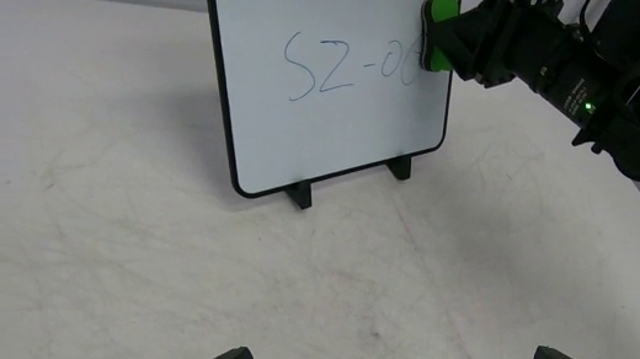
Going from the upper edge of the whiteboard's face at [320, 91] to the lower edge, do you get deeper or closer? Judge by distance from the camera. deeper
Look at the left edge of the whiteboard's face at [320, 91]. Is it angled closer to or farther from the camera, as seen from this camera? closer
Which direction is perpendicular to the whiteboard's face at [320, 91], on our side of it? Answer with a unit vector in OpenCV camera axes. [0.57, 0.32, -0.76]
